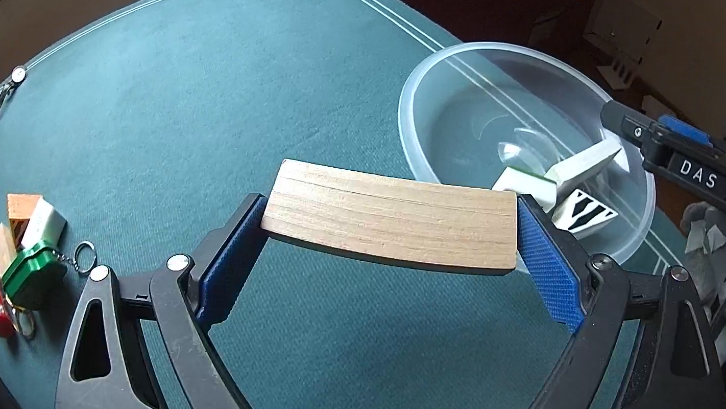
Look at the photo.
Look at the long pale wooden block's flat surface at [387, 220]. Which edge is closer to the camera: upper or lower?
lower
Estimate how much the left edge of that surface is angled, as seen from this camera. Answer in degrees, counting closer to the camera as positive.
0
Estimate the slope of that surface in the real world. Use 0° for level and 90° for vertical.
8°
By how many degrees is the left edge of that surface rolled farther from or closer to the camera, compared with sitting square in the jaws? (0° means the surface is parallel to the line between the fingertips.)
0°
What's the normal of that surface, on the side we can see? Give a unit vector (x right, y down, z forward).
[-0.06, -0.38, -0.92]
